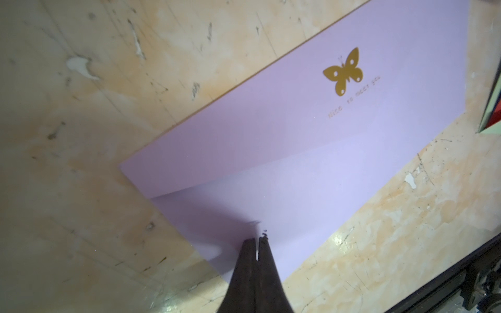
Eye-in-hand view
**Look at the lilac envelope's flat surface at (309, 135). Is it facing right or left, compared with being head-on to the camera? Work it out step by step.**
Normal (right, down, forward): (0.35, 0.26, -0.90)
Result: Right

